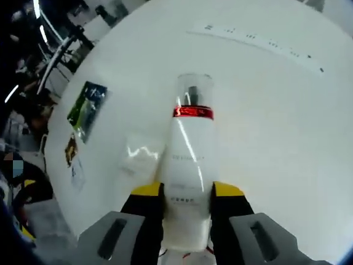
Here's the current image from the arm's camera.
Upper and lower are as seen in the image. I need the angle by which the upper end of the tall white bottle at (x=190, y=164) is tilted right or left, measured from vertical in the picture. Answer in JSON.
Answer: {"direction": "right", "degrees": 3}
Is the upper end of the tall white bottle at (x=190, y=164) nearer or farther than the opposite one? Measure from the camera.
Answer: farther
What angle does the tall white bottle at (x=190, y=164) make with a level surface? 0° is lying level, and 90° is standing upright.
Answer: 5 degrees
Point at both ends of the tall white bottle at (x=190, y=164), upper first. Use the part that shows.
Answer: (x=193, y=74) and (x=185, y=251)
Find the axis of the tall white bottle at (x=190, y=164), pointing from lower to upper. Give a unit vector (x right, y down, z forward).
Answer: [0.08, -0.94, 0.32]
